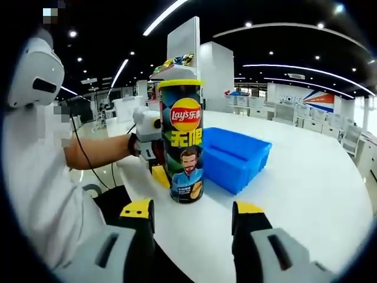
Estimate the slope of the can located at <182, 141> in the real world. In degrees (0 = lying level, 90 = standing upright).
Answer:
88 deg
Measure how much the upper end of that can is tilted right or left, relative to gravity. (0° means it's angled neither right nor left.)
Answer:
2 deg left
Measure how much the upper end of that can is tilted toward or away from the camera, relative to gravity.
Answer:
1 deg toward
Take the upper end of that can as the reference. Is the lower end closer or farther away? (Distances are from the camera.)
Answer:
farther away
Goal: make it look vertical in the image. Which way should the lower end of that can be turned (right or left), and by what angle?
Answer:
turn it 5 deg left
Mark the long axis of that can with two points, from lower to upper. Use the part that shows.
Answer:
<189, 203> and <177, 79>
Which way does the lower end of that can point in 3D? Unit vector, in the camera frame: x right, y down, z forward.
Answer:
[0.07, 0.93, 0.37]
